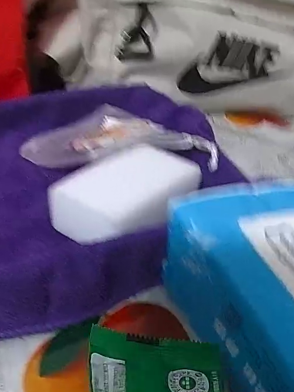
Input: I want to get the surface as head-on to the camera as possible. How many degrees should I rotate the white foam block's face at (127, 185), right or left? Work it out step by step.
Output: Normal (right, down, forward): [0.11, -0.79, -0.61]
Result: turn it left by 7°
